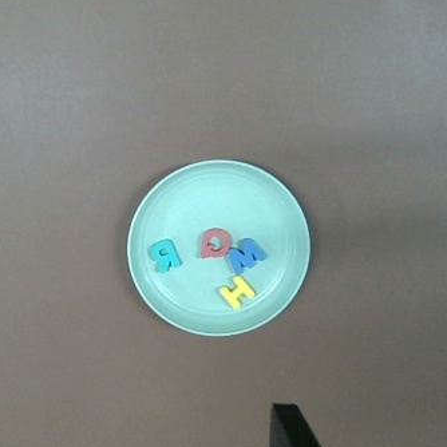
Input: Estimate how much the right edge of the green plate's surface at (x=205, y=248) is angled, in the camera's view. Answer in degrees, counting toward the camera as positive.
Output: -3
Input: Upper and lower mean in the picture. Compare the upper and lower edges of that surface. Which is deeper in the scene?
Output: lower
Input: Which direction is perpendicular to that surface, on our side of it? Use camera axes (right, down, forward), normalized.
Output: [0.09, 0.18, -0.98]
